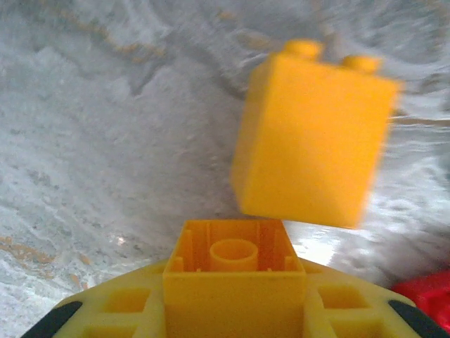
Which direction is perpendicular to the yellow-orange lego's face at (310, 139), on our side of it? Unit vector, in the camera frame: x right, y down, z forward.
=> [0.05, 0.21, -0.98]
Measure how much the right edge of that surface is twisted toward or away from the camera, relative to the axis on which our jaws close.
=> away from the camera by 4 degrees
